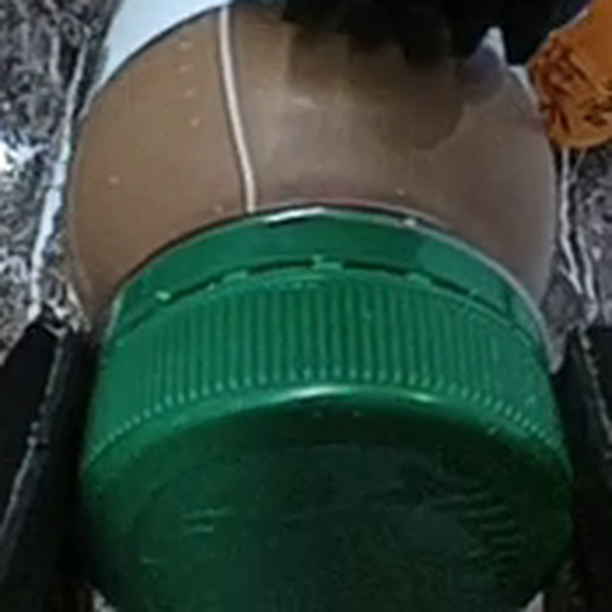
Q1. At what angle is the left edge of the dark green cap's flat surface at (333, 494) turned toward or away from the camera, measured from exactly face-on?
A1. toward by 7 deg

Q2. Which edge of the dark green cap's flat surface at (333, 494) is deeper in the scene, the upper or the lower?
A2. lower

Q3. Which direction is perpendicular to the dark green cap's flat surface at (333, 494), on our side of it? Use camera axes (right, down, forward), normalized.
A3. x=0.07, y=0.52, z=-0.85

